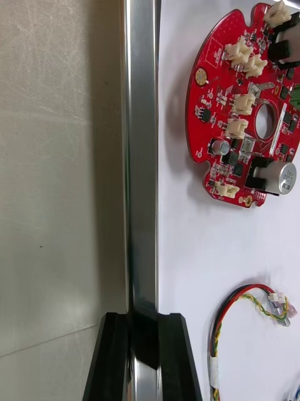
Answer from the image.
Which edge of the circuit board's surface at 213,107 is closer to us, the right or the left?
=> Left
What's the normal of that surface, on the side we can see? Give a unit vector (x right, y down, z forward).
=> [0.51, 0.20, -0.84]
